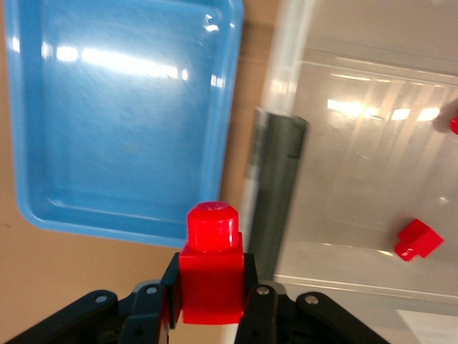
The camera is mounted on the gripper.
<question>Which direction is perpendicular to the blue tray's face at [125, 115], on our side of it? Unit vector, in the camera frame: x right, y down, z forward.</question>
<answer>x=0.00, y=0.25, z=-0.97</answer>
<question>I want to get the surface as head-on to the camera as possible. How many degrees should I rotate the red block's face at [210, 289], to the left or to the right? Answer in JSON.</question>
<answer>{"turn": "right", "degrees": 4}</answer>
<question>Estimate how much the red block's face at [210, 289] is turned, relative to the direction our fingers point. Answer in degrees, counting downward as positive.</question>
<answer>-4</answer>
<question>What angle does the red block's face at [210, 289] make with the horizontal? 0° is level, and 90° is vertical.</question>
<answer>15°.</answer>
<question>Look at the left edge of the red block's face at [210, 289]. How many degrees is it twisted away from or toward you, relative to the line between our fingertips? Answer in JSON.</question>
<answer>{"direction": "none", "degrees": 0}</answer>
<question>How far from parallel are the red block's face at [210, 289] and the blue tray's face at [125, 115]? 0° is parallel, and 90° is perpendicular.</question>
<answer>14°.</answer>
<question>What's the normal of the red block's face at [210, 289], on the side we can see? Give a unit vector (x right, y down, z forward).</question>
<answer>x=0.00, y=0.01, z=-1.00</answer>
